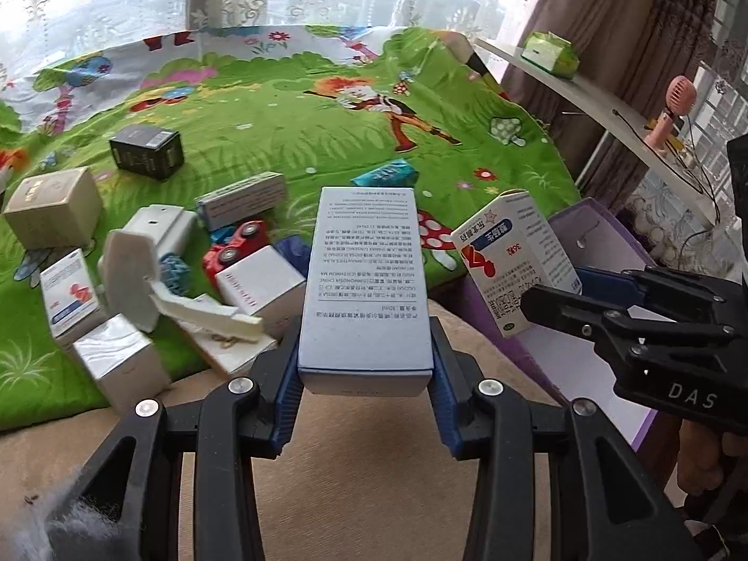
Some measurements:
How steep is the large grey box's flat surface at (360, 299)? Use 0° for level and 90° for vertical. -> 10°
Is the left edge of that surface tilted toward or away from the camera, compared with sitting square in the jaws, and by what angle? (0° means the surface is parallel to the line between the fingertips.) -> Away by 1°
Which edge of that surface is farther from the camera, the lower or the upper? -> Upper
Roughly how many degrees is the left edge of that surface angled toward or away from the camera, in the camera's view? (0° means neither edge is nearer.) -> 0°
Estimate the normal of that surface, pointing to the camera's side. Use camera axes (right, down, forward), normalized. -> [0.03, -0.53, -0.85]
